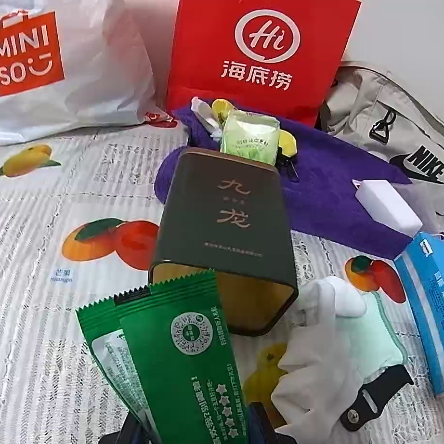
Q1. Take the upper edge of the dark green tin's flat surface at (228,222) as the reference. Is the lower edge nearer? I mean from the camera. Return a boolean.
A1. True

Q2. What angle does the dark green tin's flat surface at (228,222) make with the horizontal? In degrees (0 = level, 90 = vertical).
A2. 1 degree

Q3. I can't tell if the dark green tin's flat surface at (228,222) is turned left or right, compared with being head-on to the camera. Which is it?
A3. Right

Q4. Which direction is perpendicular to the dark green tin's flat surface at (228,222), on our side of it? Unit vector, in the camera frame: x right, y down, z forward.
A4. [0.22, -0.72, -0.66]

